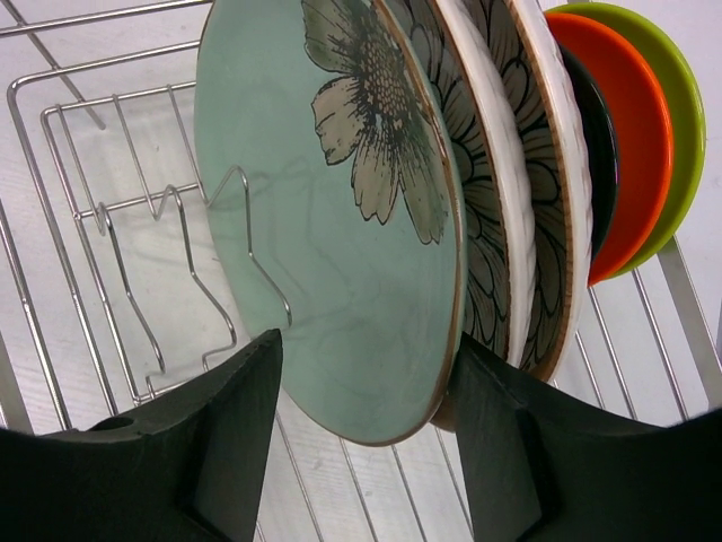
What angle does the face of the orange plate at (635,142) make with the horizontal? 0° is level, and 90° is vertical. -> 52 deg
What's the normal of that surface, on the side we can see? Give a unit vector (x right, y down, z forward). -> (-0.54, 0.29, -0.79)
